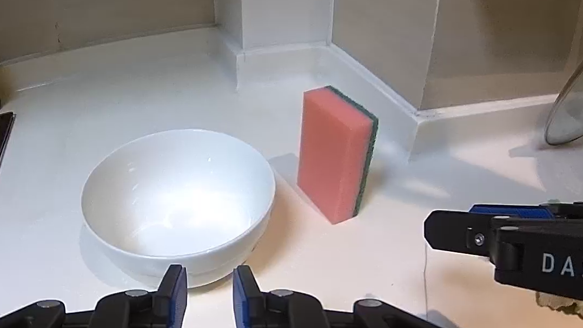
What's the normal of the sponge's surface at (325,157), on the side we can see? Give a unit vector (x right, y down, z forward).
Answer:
[-0.84, 0.27, -0.47]
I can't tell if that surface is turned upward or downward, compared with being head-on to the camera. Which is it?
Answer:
downward
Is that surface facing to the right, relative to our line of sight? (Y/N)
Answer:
N
